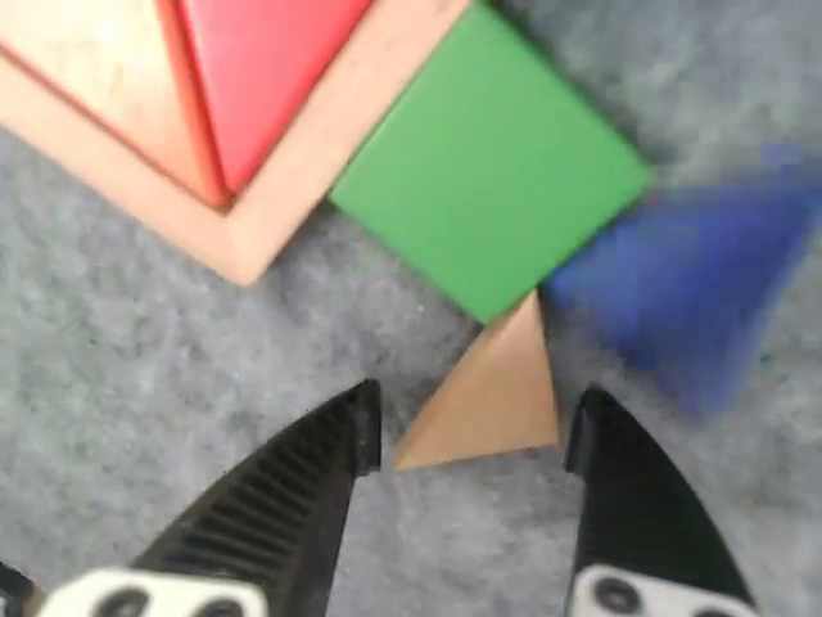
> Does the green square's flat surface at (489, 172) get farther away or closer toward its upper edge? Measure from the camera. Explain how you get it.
Normal (right, down, forward): [-0.06, 0.50, -0.86]
Result: Closer.
